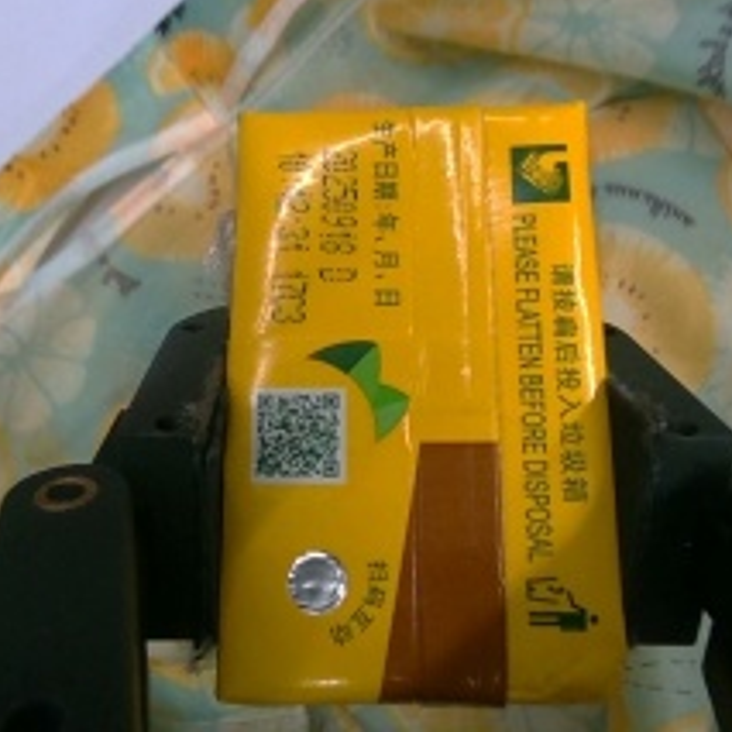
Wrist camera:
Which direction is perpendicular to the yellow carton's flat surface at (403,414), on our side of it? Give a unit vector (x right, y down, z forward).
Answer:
x=0.02, y=-0.17, z=-0.98
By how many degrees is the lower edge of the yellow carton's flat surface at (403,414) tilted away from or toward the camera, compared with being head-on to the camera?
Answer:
6 degrees toward.
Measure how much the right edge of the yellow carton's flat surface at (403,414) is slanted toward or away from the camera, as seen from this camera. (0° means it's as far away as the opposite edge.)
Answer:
4 degrees away.
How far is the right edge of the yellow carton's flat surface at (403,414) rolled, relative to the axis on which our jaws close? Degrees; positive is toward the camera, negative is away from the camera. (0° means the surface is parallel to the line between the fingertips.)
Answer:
2
